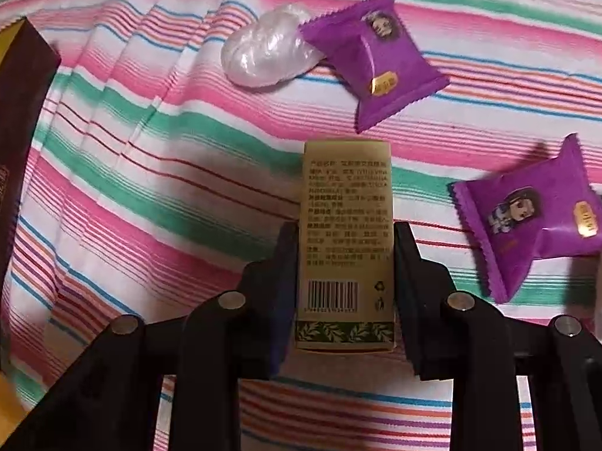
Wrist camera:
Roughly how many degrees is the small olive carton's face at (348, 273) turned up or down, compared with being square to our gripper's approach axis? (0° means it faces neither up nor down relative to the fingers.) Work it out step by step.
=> Normal (right, down, forward): x=-0.13, y=-0.20, z=-0.97
Fingers: x=0.11, y=-0.48, z=0.87
Result: up by 41°
